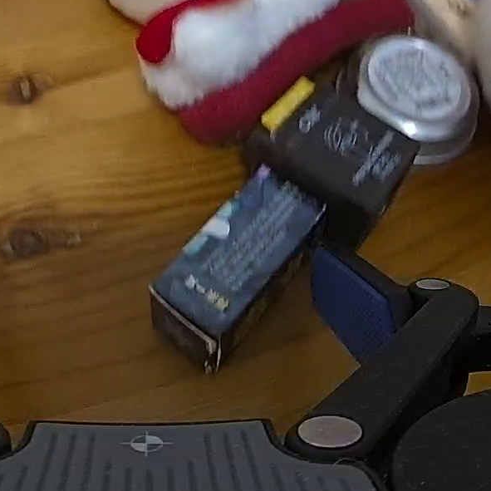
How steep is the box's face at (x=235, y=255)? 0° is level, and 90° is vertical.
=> 1 degree
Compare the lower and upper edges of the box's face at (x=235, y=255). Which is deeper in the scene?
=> upper
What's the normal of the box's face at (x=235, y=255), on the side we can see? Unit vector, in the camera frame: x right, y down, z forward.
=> (0.11, -0.49, -0.87)
